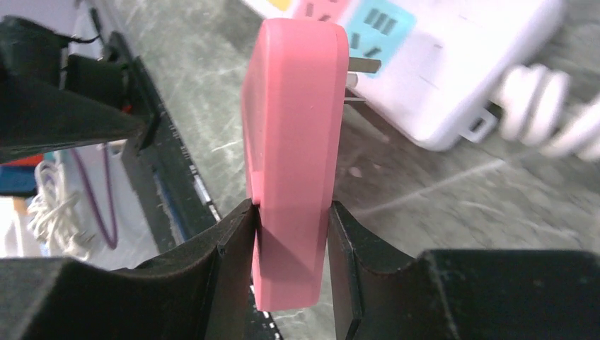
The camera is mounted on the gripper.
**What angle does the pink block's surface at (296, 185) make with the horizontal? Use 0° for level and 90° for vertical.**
53°

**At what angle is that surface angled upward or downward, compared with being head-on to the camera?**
26° down

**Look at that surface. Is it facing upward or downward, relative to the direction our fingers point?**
up

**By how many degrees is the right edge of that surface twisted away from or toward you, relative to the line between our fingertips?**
9° away

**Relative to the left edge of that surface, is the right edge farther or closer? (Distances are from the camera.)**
farther

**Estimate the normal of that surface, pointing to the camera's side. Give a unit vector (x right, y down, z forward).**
x=0.14, y=0.40, z=-0.91

